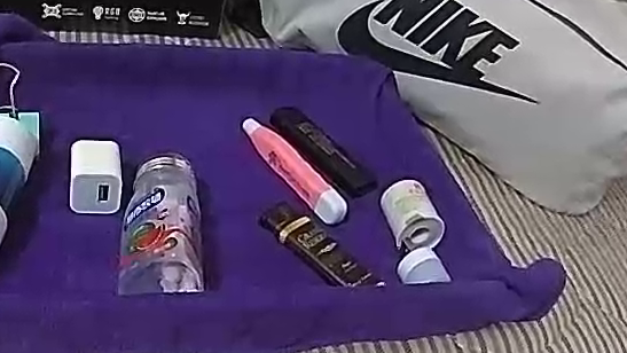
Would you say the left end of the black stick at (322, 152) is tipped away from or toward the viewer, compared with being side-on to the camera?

away from the viewer

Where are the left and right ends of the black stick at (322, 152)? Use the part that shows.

(276, 107) and (368, 197)

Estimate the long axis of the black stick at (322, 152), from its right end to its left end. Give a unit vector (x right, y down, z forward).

(-0.62, -0.63, 0.46)

